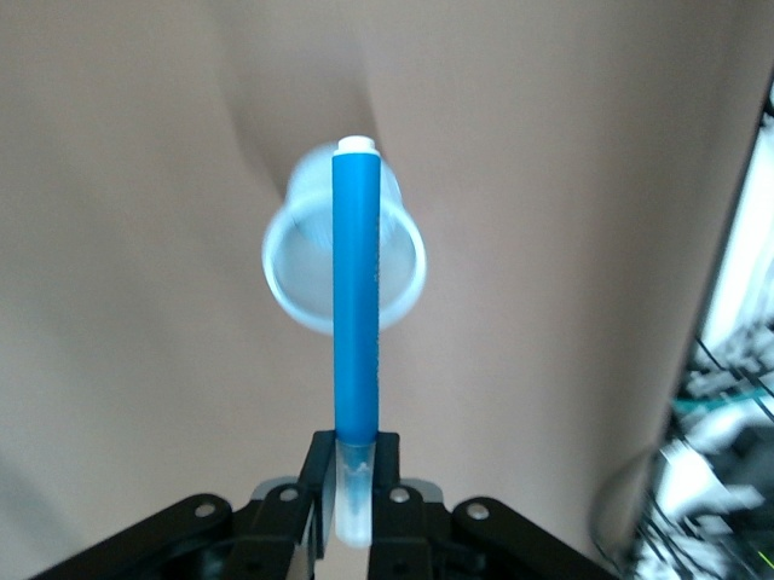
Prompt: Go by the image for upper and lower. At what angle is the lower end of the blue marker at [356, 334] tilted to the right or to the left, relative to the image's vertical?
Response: 0 deg

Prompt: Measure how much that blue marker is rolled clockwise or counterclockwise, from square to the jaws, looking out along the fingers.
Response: clockwise by 2 deg

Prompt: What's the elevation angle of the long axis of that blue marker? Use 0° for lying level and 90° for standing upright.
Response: 23 deg

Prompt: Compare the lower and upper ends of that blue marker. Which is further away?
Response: the lower end

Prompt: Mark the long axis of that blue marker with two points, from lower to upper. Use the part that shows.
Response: [356, 546] and [357, 136]

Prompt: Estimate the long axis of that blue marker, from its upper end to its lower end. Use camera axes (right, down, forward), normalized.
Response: [-0.01, 0.99, 0.16]

